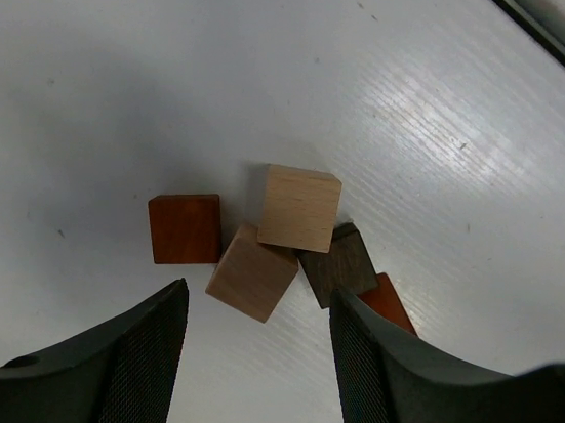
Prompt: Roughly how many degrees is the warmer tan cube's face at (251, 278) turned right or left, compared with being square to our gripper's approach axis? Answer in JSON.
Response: {"direction": "none", "degrees": 0}

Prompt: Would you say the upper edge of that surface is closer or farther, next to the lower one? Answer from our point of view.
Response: Closer

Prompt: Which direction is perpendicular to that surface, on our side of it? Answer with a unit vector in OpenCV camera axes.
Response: x=0.01, y=0.19, z=-0.98

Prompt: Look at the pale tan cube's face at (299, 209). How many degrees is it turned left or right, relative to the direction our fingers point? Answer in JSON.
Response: {"direction": "right", "degrees": 1}

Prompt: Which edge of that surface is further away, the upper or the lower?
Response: Lower

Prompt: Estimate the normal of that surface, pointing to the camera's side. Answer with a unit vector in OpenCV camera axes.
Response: x=0.02, y=0.21, z=-0.98

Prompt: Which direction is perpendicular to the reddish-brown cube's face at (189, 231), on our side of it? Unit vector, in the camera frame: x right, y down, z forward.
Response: x=0.00, y=0.18, z=-0.98

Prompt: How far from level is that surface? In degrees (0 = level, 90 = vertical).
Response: 1 degree

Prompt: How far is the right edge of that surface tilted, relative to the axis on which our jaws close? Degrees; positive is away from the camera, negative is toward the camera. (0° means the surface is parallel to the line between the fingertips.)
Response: -1

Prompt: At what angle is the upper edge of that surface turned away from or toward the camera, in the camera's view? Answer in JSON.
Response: {"direction": "toward", "degrees": 14}

